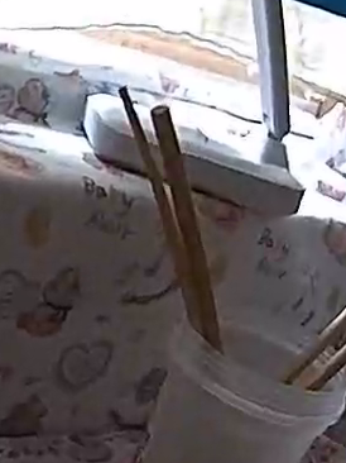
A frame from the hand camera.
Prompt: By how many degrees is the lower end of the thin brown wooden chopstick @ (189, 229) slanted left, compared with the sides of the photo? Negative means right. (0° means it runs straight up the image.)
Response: -13

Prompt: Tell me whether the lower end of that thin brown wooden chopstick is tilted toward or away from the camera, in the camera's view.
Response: away from the camera

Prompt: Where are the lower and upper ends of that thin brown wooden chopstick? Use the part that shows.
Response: (214, 353) and (156, 106)

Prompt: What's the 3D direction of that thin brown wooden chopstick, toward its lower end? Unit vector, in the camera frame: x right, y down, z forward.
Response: [0.23, 0.83, 0.51]

